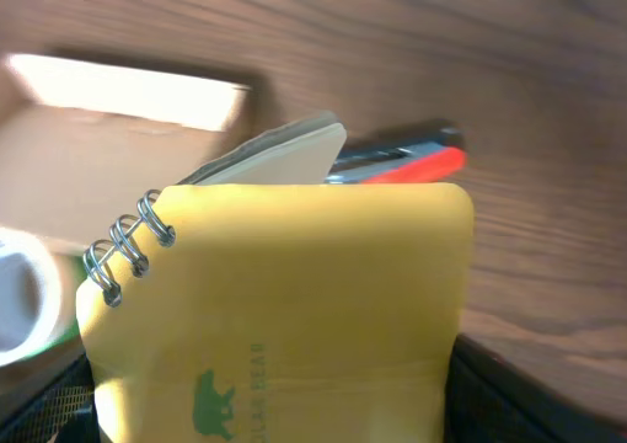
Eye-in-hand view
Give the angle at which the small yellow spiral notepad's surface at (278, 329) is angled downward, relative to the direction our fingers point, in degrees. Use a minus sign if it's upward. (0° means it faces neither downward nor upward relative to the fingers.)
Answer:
-12
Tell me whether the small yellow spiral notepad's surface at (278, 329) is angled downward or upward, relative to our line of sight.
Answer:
down
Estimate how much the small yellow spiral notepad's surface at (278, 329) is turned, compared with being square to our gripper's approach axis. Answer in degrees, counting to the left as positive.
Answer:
-4
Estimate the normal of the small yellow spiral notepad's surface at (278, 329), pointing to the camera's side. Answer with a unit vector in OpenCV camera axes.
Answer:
x=0.15, y=0.22, z=-0.96
